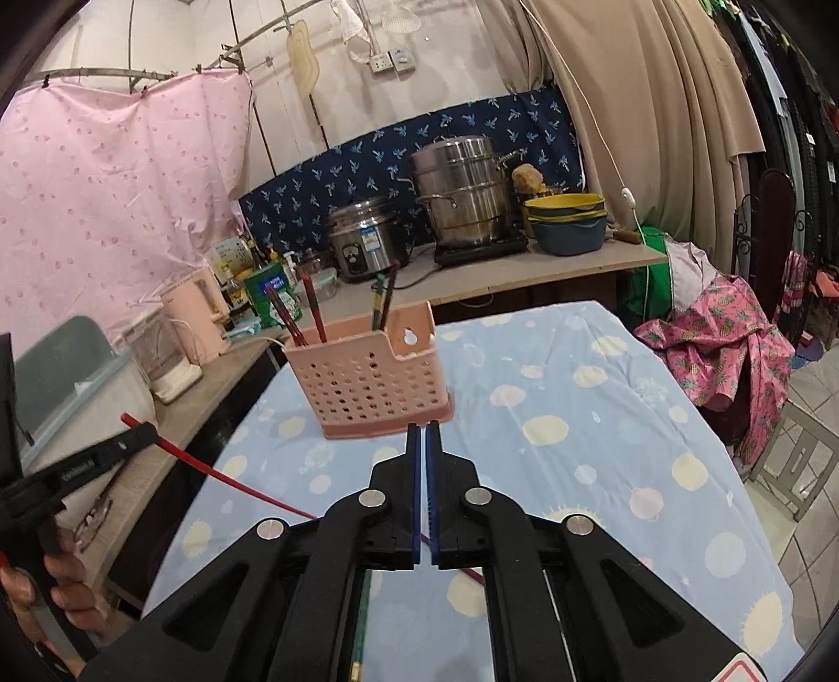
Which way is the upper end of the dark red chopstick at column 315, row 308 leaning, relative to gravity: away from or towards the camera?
towards
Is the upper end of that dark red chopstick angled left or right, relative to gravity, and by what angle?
right by 6°
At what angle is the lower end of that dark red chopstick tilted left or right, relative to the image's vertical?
right by 16°
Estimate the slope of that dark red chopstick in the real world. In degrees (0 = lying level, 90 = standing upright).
66°
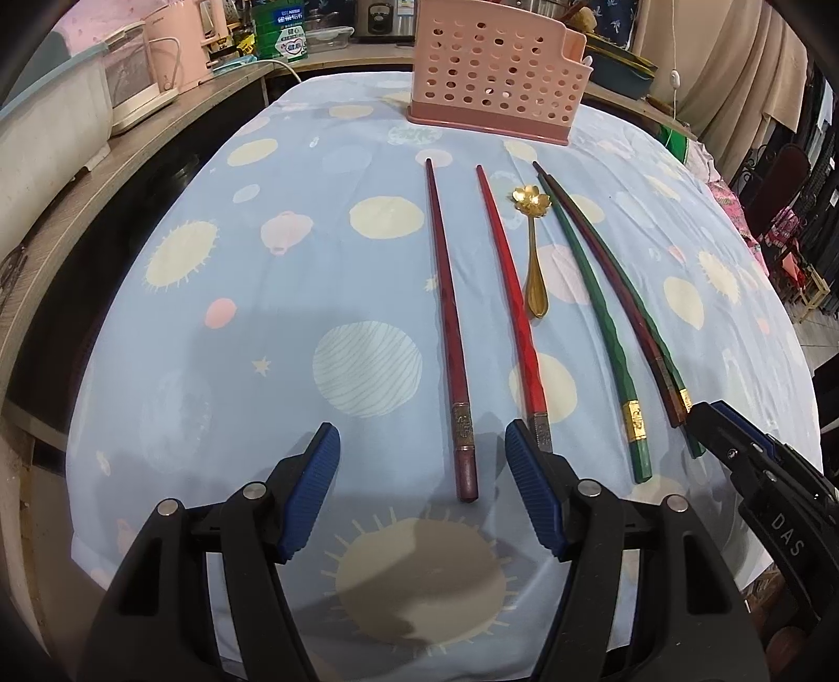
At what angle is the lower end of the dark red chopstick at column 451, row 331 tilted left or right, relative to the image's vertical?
right by 7°
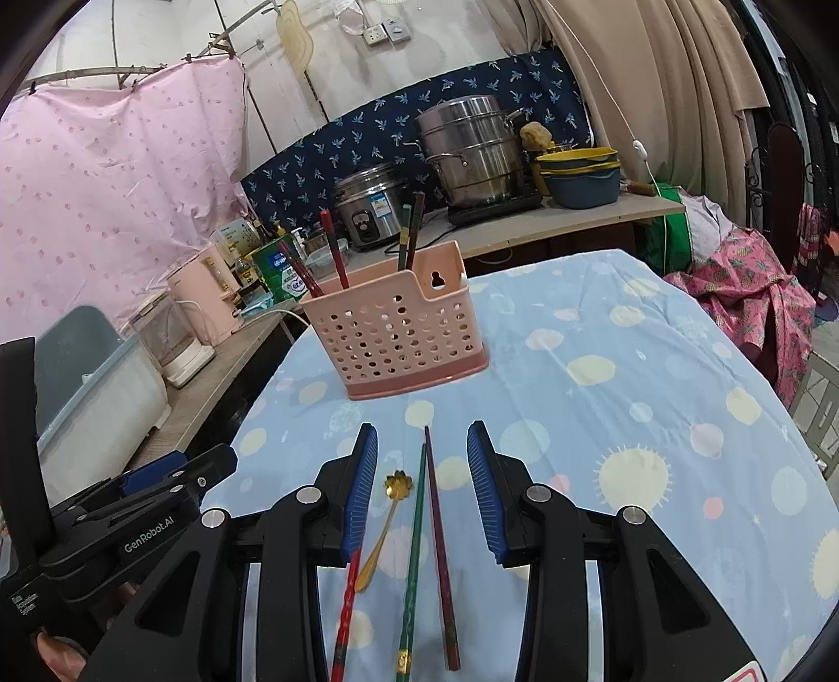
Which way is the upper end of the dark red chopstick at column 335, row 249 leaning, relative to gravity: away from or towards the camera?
towards
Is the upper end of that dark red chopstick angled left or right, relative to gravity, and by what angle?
right by 7°
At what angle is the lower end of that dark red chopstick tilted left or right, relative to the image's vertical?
right by 16°
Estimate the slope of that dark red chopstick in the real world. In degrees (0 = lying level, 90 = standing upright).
65°
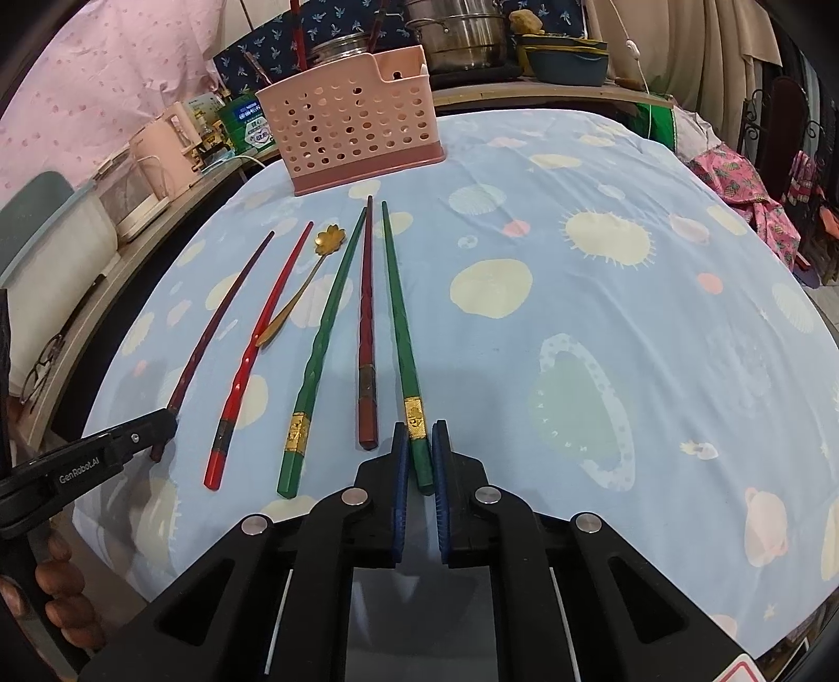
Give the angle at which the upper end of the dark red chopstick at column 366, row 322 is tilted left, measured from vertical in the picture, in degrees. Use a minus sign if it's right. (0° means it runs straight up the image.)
0
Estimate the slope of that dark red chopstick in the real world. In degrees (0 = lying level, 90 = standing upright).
1°
